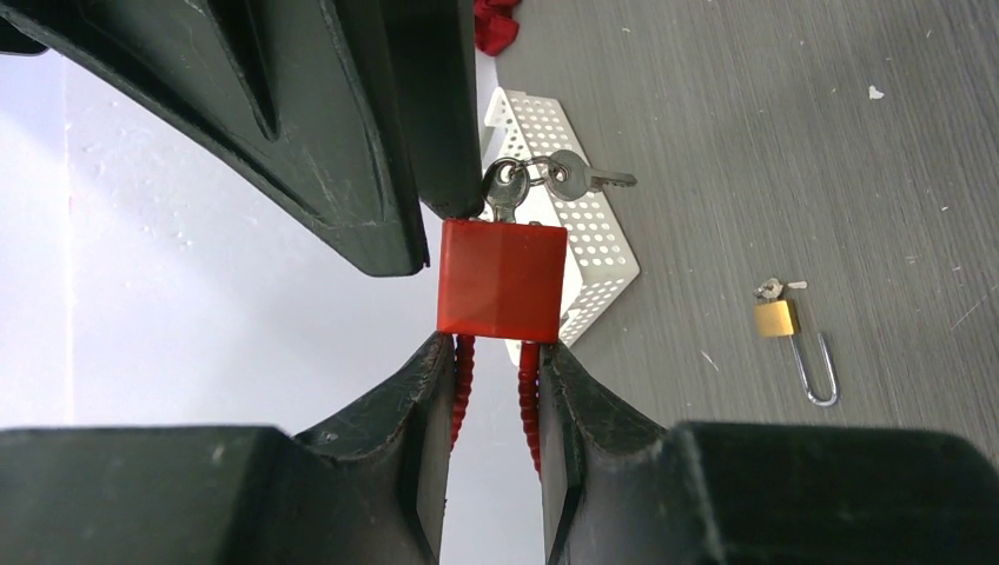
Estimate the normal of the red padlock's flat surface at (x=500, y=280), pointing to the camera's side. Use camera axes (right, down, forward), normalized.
x=-0.06, y=0.10, z=-0.99
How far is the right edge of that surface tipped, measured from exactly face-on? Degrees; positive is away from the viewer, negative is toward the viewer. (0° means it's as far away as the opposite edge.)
-4
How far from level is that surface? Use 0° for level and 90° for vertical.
63 degrees.
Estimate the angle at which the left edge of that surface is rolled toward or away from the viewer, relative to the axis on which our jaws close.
Away by 4 degrees.
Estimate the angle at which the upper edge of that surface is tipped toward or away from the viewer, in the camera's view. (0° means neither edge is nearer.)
Toward by 5 degrees.
